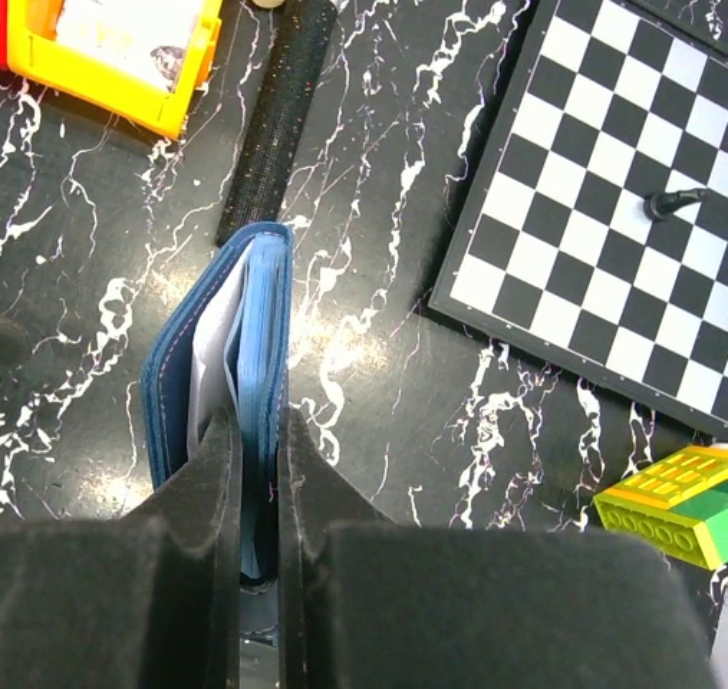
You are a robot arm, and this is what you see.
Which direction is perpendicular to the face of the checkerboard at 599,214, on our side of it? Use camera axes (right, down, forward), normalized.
x=0.33, y=-0.04, z=-0.94
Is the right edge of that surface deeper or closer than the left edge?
deeper
